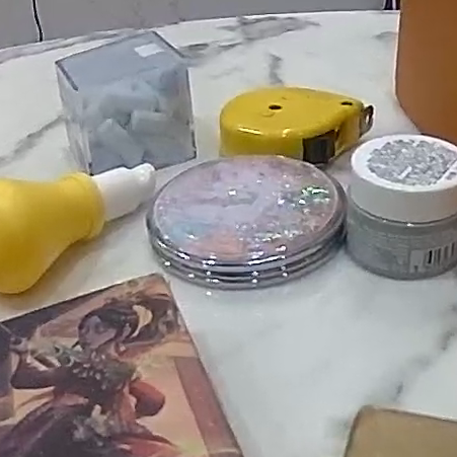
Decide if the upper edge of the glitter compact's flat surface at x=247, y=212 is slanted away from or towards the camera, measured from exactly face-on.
Away from the camera.
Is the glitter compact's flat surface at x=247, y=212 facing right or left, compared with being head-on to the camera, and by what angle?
7 degrees left.
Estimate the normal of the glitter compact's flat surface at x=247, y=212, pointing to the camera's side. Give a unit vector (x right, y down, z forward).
(-0.09, -0.82, -0.57)
